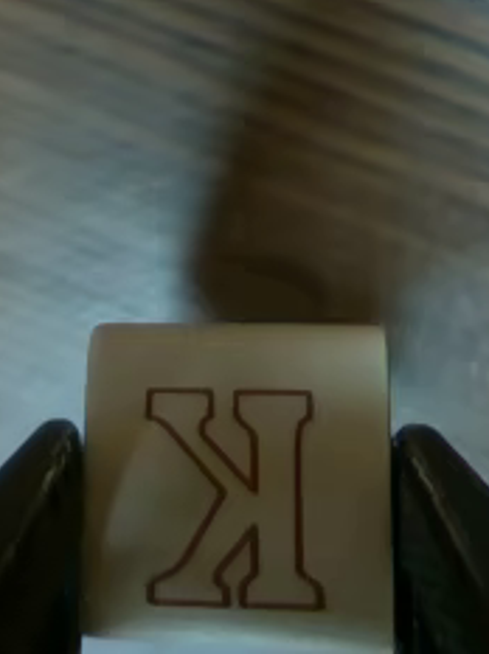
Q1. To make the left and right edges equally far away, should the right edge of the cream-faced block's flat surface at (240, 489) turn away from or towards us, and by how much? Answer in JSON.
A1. {"turn": "away", "degrees": 2}

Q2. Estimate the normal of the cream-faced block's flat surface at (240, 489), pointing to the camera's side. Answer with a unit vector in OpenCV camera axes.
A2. (-0.04, -0.23, -0.97)

